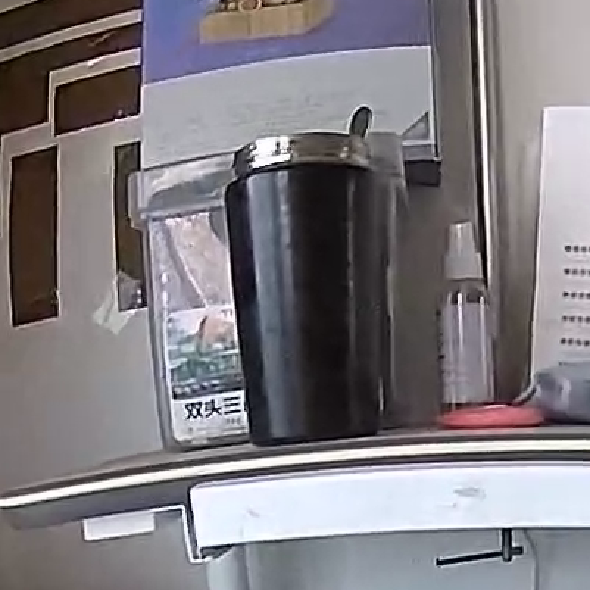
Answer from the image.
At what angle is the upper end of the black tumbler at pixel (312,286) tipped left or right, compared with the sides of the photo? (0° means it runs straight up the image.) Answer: left by 1°
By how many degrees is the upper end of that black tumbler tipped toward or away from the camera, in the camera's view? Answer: away from the camera by 6°
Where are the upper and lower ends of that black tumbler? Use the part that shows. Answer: (311,133) and (316,441)
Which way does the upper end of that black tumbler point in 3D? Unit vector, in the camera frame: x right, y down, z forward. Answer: [-0.05, -0.99, 0.09]
